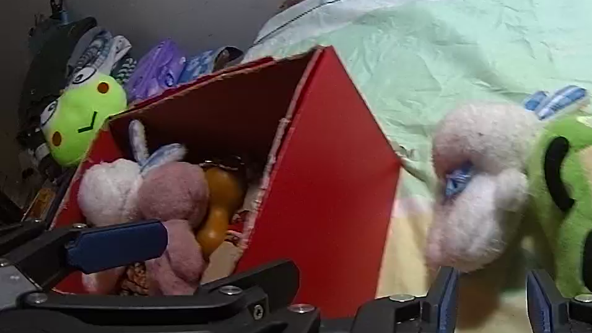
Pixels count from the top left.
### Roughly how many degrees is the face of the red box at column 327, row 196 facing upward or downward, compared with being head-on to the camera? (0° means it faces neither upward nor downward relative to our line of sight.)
8° upward.

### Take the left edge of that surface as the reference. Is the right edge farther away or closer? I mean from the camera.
Farther away.

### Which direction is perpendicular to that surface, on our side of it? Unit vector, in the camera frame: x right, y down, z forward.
x=0.79, y=-0.10, z=-0.60

